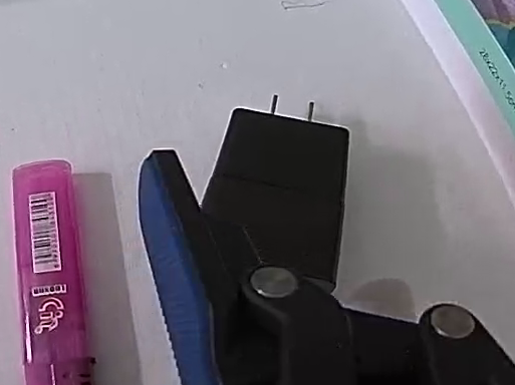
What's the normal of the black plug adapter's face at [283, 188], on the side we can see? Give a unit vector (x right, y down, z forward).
(0.13, -0.46, -0.88)

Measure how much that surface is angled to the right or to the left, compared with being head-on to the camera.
right by 11°

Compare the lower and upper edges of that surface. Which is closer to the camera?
lower

